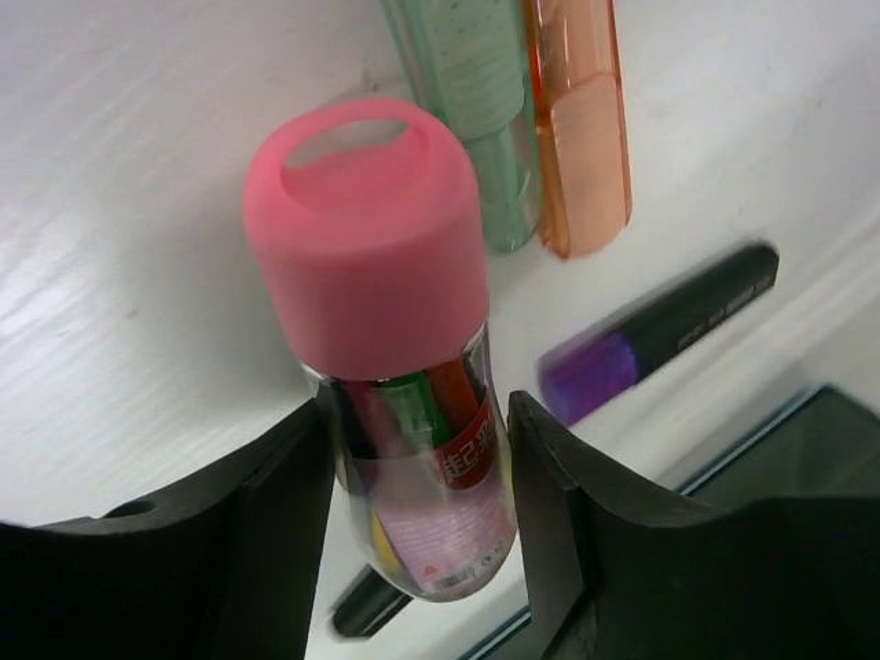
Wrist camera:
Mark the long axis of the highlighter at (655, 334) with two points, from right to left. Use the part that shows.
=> (778, 254) and (546, 405)
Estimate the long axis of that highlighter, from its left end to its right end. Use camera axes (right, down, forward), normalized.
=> x=0.85, y=-0.50, z=0.17
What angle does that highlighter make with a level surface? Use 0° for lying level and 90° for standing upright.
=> 2°.
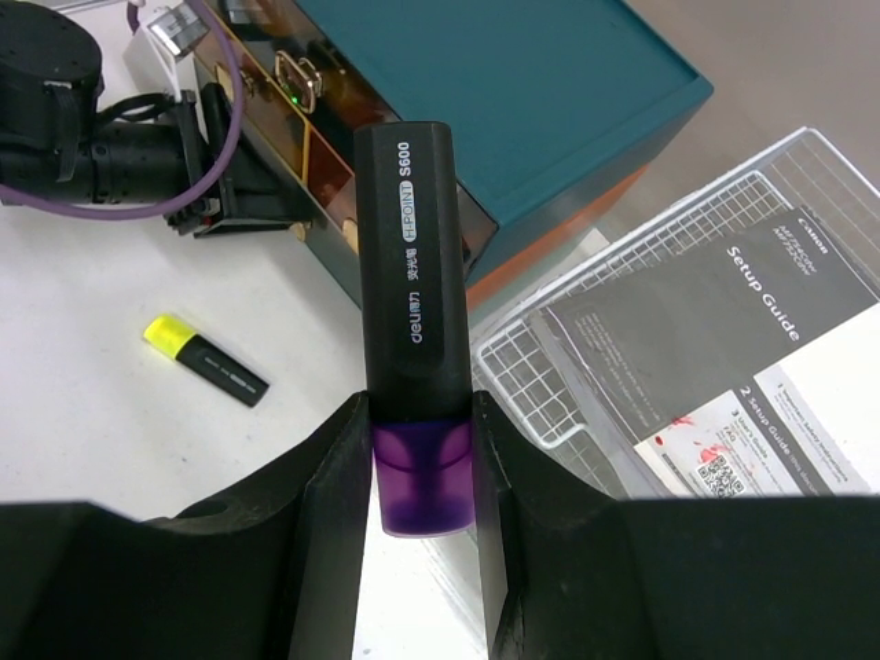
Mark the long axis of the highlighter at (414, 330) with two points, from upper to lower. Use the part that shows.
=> (399, 122) and (430, 536)
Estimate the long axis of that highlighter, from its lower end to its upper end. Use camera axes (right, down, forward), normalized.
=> x=-0.07, y=-1.00, z=-0.02
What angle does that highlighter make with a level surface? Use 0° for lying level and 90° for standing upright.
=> 23°.
